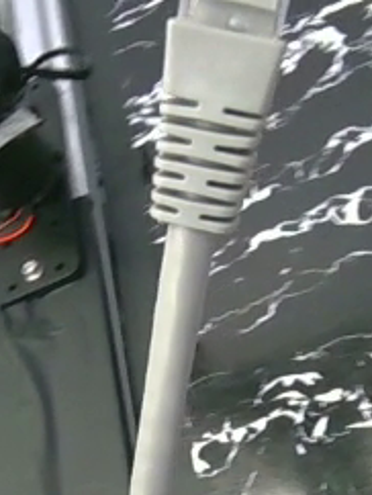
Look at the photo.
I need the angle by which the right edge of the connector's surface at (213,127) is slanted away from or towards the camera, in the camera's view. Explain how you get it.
Normal (right, down, forward): x=-0.07, y=0.23, z=-0.97
Result: towards the camera by 2 deg
